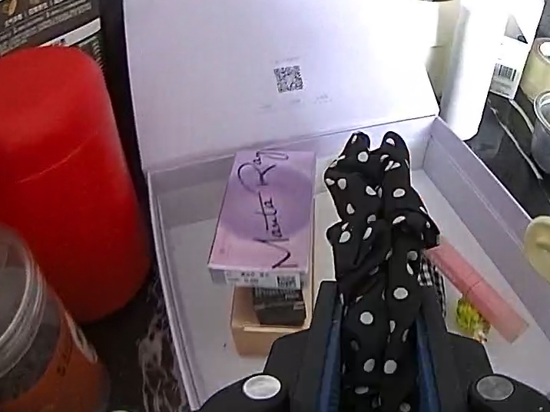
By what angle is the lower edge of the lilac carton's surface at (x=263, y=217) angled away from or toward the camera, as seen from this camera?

toward the camera by 41°

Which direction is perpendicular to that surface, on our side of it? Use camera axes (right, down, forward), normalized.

[-0.02, -0.68, -0.73]

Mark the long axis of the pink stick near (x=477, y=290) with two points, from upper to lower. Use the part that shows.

(x=434, y=245) and (x=520, y=335)

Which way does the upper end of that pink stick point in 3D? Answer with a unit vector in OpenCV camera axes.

[-0.49, -0.66, 0.57]

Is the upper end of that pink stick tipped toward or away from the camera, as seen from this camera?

away from the camera

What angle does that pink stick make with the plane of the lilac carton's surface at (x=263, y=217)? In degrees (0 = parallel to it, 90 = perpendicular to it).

2°

